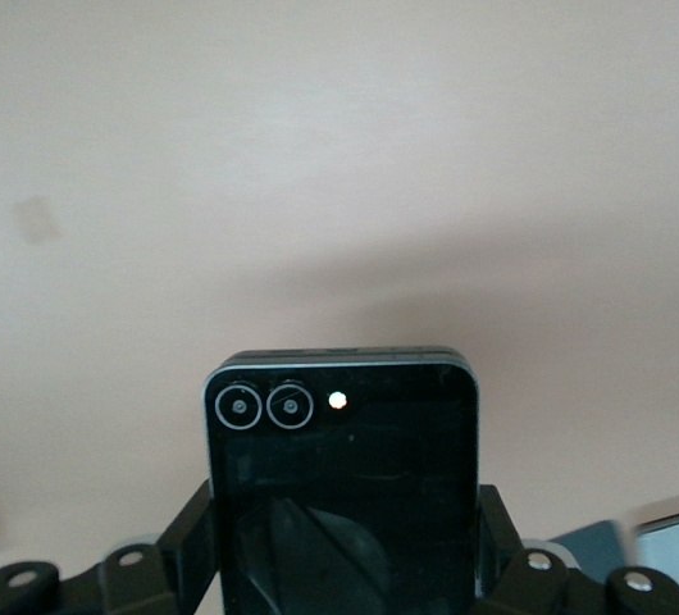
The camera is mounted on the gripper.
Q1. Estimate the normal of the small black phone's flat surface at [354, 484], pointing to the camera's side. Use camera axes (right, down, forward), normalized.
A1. (-0.10, 0.14, -0.98)

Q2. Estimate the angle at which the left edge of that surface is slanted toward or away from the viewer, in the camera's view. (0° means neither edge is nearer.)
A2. 5° away

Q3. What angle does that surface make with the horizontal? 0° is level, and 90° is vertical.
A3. 5°

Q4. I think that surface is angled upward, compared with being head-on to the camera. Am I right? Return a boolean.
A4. false

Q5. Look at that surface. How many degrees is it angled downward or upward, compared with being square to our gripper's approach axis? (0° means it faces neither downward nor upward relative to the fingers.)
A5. 4° down

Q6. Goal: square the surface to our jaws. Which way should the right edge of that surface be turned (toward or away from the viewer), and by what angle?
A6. turn it 1° away from the viewer

